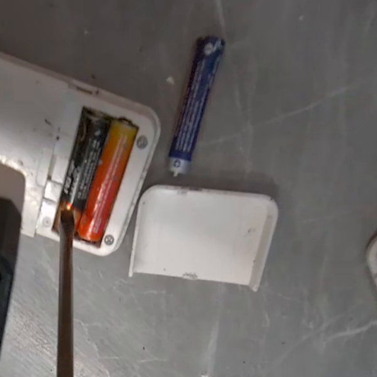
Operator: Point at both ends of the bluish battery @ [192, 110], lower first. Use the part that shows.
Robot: [175, 176] and [212, 35]
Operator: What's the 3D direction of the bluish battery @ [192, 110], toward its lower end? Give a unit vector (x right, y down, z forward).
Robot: (-0.25, 0.96, 0.07)
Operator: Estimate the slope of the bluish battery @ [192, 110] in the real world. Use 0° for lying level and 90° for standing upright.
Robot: 1°
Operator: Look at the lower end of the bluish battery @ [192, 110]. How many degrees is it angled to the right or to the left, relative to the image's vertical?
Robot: 15° to the left
